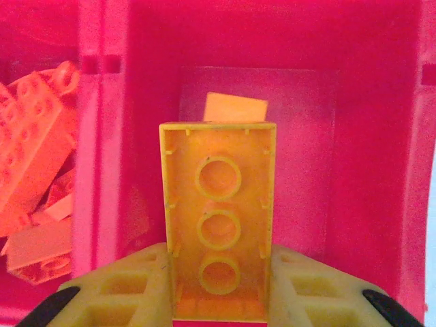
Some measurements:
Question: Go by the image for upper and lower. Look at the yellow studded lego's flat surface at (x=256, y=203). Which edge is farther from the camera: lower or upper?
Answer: the lower edge

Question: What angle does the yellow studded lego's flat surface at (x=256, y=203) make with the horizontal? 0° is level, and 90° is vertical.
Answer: 7°

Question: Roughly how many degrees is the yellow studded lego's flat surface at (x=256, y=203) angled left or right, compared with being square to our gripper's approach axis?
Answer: 4° left

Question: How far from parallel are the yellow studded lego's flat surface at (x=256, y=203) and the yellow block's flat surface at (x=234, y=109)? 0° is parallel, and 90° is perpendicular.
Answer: 8°

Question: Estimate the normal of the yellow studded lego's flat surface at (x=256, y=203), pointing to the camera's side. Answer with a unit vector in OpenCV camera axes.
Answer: x=-0.06, y=0.16, z=-0.99

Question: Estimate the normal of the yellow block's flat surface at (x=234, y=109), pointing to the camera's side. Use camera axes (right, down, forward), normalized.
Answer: x=-0.11, y=0.02, z=-0.99

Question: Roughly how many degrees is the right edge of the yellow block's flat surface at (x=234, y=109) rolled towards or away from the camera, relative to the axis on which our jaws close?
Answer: 6° towards the camera

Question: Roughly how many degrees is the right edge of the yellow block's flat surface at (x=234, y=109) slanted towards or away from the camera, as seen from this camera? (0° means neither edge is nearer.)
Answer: 3° towards the camera

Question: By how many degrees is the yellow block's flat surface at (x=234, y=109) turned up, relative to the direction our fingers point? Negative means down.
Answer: 26

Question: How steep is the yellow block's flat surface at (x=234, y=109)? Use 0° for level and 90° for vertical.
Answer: 2°

